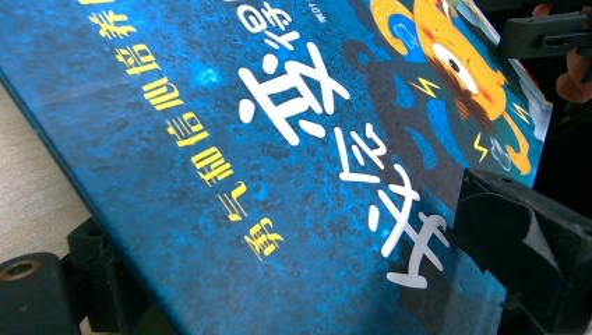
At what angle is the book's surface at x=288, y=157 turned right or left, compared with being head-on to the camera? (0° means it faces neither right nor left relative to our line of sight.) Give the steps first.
Normal (right, down, forward): (0.48, -0.38, -0.79)
Result: 30° right.
